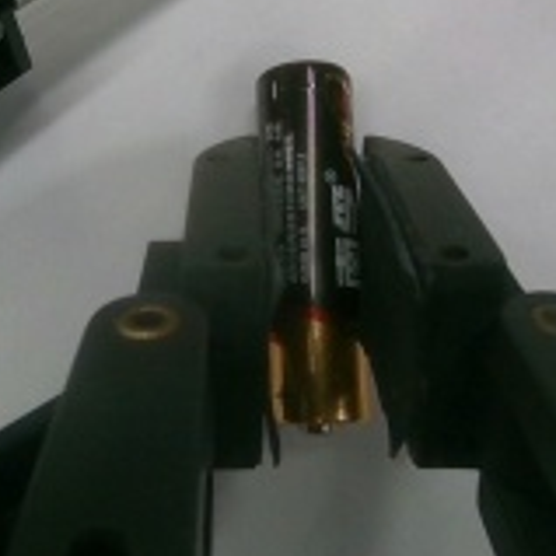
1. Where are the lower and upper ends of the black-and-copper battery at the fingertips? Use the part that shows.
(321, 431) and (306, 63)
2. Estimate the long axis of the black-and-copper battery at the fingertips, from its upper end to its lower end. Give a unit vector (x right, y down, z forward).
[0.03, 1.00, -0.05]
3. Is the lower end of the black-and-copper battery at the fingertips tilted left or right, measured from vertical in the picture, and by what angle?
Right by 2 degrees.
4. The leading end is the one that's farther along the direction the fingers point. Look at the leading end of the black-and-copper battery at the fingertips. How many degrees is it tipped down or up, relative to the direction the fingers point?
Up by 61 degrees.
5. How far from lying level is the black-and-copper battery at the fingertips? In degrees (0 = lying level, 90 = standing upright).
4 degrees.
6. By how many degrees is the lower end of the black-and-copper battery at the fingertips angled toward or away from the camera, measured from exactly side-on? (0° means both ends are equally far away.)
Toward by 5 degrees.
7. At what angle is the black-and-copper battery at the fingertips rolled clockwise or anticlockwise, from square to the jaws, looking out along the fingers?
Anticlockwise by 1 degree.
